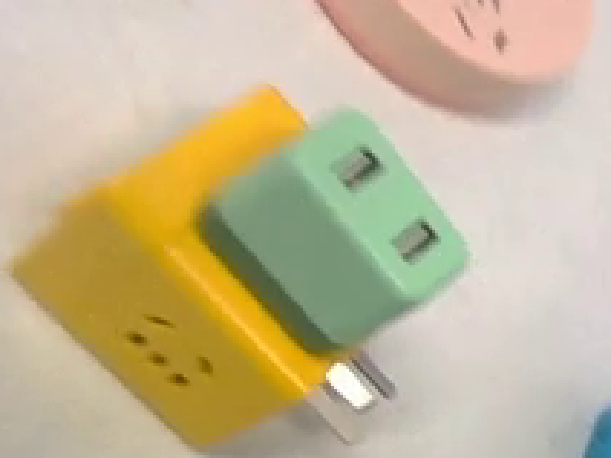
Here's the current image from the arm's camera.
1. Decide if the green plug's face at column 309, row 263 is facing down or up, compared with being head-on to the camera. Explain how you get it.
Normal (right, down, forward): (-0.61, 0.47, -0.64)
Result: Down
